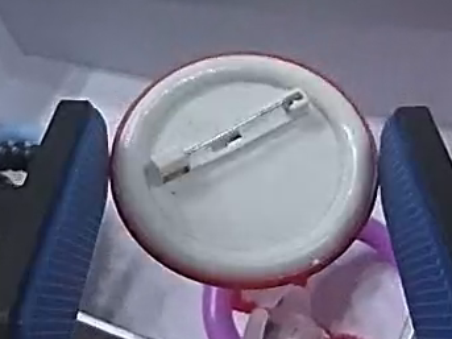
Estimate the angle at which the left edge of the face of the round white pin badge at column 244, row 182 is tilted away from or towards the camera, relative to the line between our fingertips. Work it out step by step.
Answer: Normal (right, down, forward): x=-0.05, y=-0.34, z=-0.94
Line between the fingertips: x=1.00, y=0.01, z=-0.02
Result: 2 degrees away
